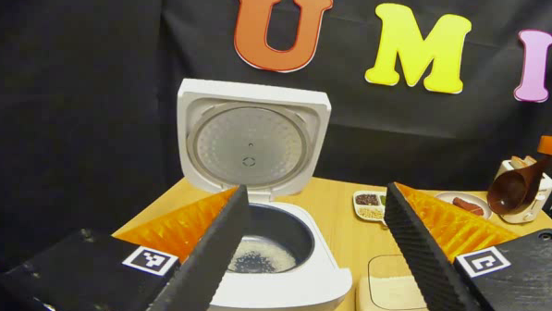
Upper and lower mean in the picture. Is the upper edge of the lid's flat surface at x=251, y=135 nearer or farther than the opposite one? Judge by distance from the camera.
Nearer
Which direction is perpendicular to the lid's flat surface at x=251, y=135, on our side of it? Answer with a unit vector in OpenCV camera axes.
[0.11, 0.68, -0.73]
